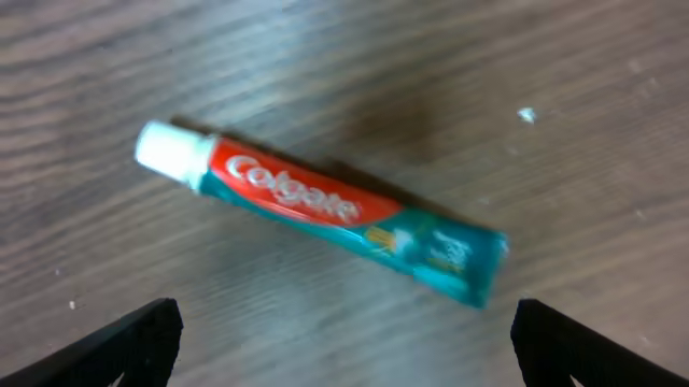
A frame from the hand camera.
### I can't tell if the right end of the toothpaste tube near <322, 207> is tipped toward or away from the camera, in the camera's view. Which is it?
away from the camera

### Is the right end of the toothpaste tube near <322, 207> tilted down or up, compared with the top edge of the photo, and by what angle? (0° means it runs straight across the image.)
down by 21°

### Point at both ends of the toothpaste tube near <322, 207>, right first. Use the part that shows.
<498, 275> and <140, 136>

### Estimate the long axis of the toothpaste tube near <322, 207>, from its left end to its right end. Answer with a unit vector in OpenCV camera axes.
x=0.90, y=0.37, z=0.23

